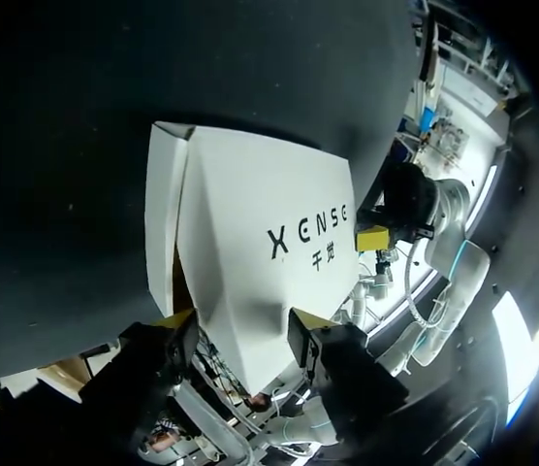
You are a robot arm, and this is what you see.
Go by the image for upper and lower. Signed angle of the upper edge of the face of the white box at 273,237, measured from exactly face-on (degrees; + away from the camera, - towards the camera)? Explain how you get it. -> Normal (right, down, forward): x=0.76, y=0.02, z=-0.65
Result: -3
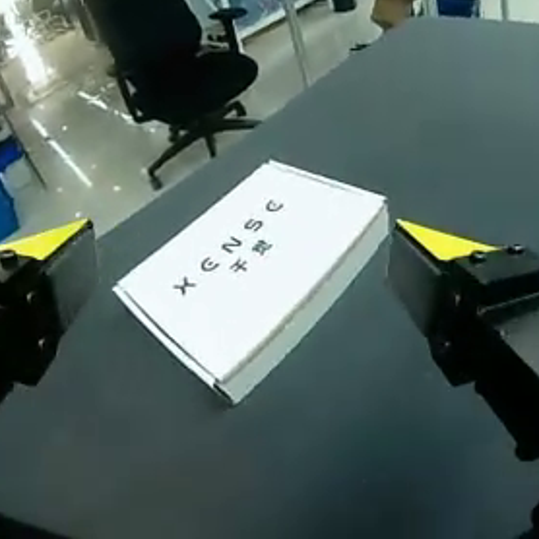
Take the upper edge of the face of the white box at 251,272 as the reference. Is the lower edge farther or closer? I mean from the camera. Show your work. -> Normal (right, down, forward): x=-0.25, y=-0.62, z=-0.74
Result: Closer.
